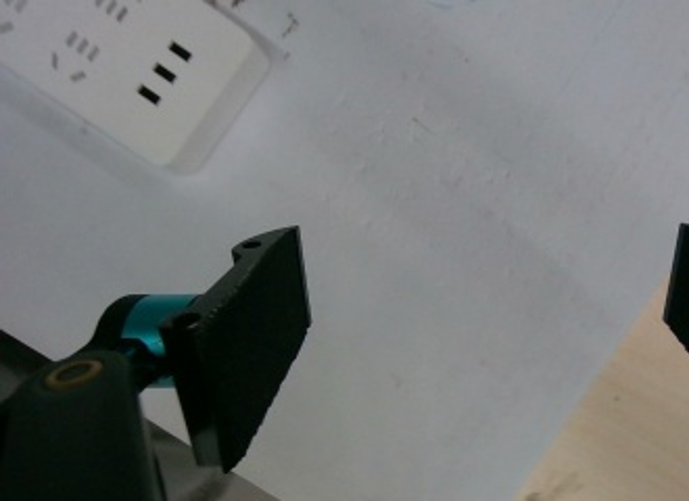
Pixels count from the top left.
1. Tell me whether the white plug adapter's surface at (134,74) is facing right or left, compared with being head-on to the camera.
left
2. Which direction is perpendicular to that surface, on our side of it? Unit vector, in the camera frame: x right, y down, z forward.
[-0.15, 0.02, -0.99]
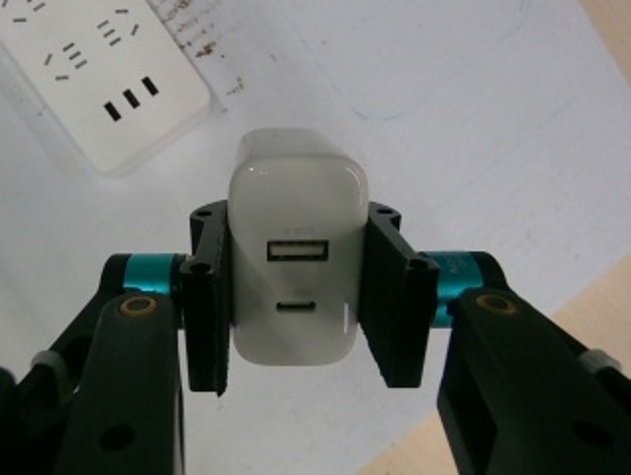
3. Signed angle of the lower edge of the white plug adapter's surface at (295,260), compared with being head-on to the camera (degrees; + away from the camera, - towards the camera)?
21
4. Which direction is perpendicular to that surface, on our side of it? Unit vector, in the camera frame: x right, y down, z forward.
[0.13, 0.30, -0.94]
